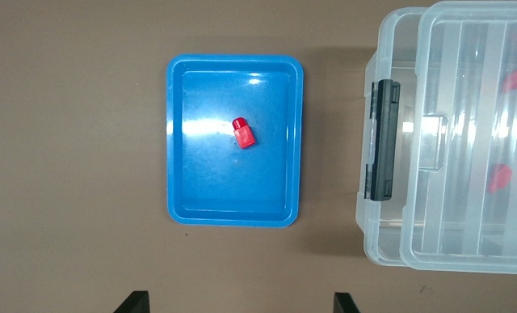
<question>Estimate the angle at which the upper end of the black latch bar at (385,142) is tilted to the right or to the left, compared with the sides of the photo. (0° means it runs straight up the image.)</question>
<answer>4° right</answer>
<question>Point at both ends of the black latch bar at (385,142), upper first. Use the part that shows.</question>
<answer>(390,79) and (380,201)</answer>
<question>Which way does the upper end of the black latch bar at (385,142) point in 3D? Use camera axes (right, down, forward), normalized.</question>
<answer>(0.03, -1.00, -0.01)</answer>
